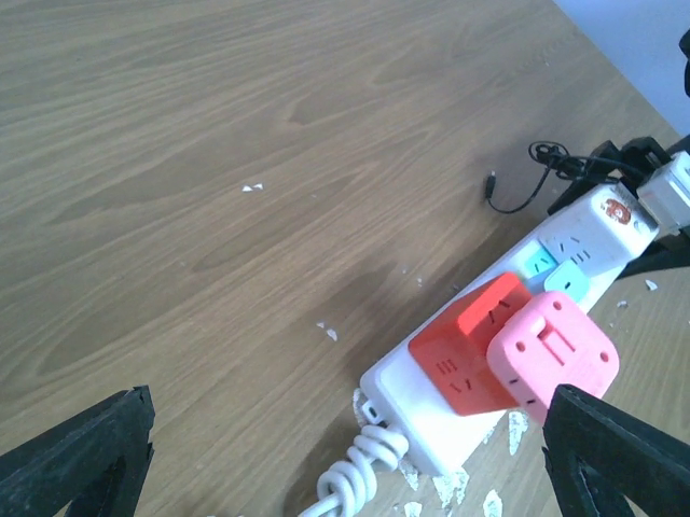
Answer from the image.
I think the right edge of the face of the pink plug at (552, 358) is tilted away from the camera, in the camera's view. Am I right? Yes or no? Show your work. Normal (right, down, forward): (0.33, -0.40, -0.86)
Result: yes
